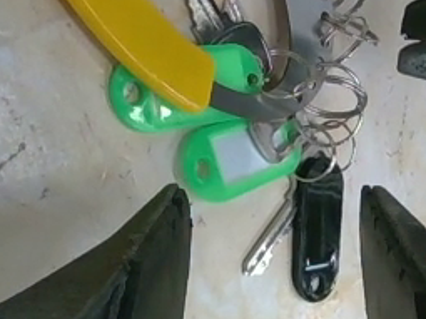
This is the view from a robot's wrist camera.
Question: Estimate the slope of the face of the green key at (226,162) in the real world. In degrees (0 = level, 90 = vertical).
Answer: 3 degrees

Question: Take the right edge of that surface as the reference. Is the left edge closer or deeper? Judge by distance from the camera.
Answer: closer

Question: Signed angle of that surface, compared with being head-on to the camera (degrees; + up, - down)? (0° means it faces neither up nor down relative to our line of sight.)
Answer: 2

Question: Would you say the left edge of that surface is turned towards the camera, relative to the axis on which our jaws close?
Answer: yes

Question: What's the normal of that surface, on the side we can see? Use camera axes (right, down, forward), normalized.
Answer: [0.63, -0.03, -0.78]

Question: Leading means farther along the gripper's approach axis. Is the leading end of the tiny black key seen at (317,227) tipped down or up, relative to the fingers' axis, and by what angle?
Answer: 36 degrees up

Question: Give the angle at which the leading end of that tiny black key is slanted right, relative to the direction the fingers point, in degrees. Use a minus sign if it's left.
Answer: 6

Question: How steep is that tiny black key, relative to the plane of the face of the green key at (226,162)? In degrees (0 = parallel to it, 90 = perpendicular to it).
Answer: 5 degrees

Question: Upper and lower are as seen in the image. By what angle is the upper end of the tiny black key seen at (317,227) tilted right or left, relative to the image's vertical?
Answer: 5 degrees right

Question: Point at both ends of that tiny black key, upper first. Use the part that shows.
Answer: (323,156) and (311,301)

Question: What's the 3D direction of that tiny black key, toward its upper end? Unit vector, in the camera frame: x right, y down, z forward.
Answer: [0.09, -1.00, 0.01]

